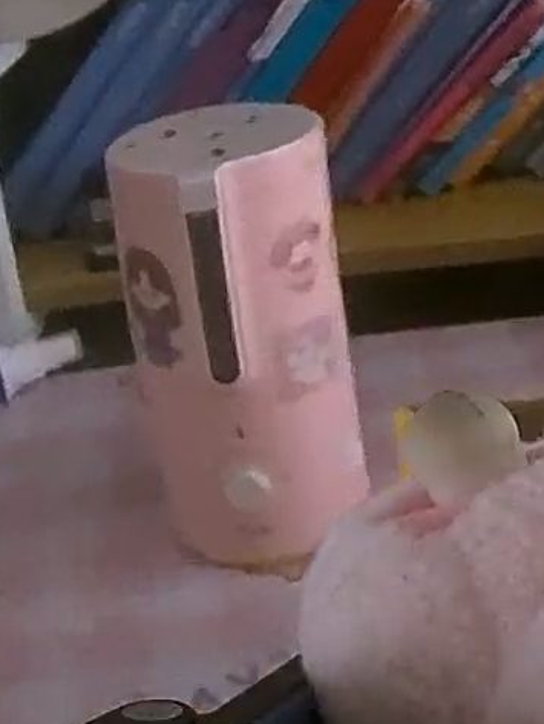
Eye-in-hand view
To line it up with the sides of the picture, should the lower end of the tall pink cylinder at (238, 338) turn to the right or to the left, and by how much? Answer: turn it 8 degrees left
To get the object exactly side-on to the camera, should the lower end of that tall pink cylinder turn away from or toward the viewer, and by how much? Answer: turn it 25 degrees toward the viewer
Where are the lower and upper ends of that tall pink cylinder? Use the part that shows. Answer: (276, 567) and (212, 107)
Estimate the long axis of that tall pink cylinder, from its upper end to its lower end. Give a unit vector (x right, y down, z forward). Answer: [0.12, 0.89, 0.44]
